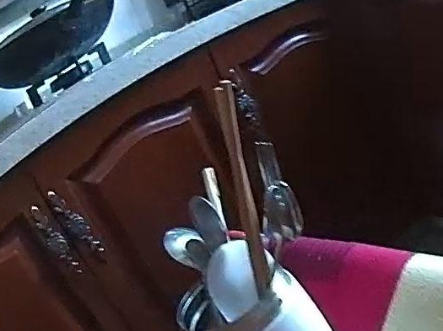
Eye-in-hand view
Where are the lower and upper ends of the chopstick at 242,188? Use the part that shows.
267,294 and 222,81
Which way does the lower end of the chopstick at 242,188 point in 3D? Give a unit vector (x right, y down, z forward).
[0.23, 0.96, 0.18]
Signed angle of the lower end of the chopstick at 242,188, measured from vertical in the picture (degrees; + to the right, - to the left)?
12
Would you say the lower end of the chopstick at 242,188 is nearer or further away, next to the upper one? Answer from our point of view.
further away
